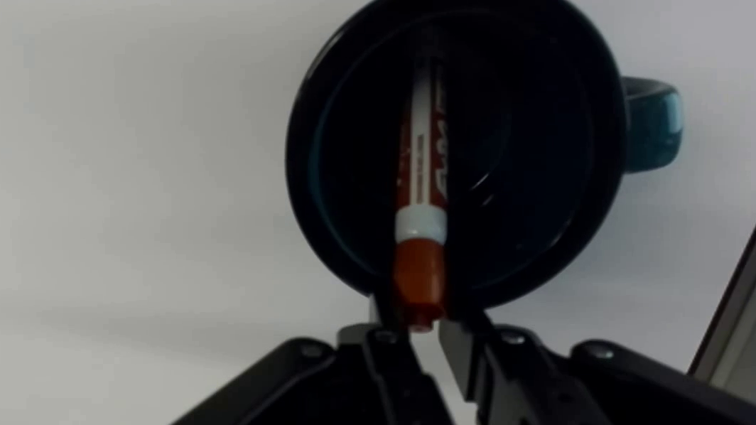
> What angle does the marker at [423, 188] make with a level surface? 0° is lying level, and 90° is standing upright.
42°
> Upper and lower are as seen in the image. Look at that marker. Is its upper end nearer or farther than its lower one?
farther
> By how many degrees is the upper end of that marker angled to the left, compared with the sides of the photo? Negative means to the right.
-2
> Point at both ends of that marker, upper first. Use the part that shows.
[429, 34] and [417, 331]
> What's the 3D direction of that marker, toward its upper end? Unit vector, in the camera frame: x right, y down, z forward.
x=0.06, y=-0.92, z=0.40
